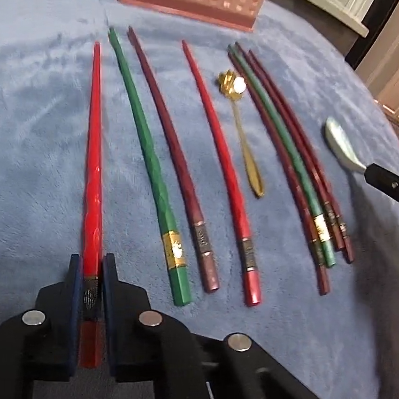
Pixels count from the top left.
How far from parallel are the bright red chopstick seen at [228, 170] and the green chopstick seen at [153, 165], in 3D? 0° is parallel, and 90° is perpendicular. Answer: 7 degrees
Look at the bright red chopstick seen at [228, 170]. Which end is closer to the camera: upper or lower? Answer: Lower
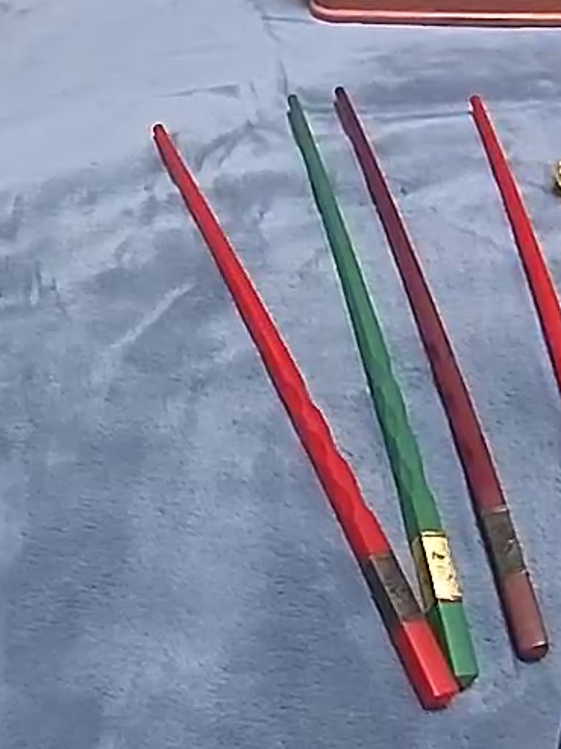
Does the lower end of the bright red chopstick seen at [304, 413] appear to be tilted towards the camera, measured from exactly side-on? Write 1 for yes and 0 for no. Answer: 1
